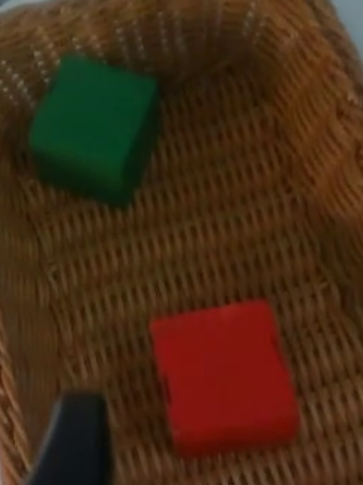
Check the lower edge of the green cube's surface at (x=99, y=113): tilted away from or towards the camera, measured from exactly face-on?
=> towards
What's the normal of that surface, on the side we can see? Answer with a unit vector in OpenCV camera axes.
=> [-0.02, -0.34, -0.94]
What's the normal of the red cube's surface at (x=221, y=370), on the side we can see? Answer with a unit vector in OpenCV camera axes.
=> [-0.05, -0.38, -0.92]
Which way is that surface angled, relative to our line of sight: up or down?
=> up
